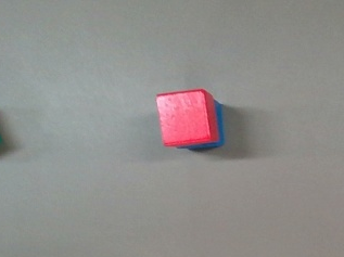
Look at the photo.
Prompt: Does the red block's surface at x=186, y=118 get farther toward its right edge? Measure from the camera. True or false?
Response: False.

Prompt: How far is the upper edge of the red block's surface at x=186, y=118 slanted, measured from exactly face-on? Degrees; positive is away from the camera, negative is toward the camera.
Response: 2

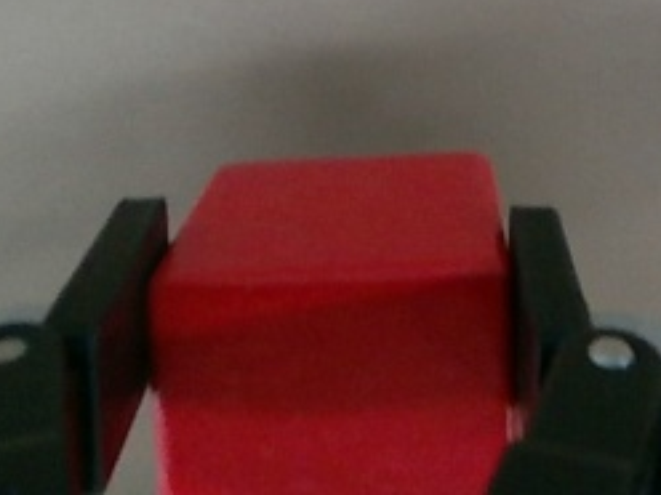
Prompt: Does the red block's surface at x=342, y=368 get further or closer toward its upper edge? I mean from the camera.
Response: Closer.

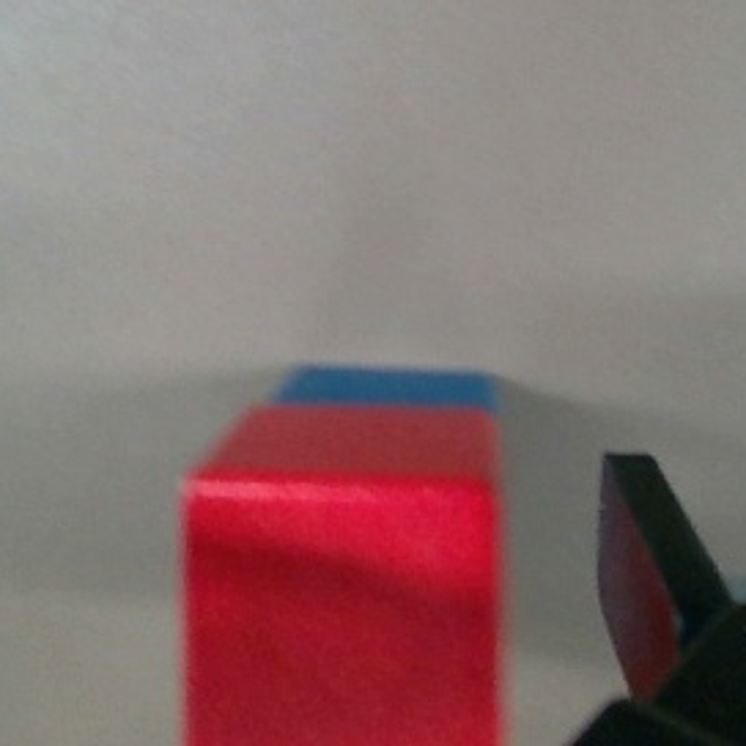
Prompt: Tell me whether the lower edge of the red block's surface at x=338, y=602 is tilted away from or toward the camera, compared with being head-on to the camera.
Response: Away.

